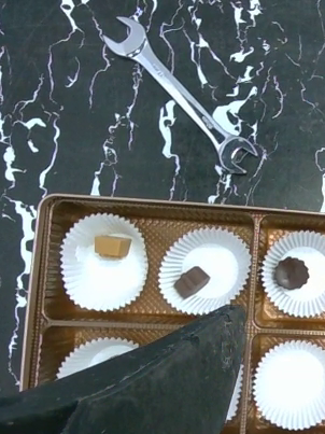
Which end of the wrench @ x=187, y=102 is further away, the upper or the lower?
the upper end
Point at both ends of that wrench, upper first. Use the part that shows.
x=112, y=21 and x=250, y=169
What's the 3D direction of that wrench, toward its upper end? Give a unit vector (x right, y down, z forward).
(-0.64, -0.72, 0.26)
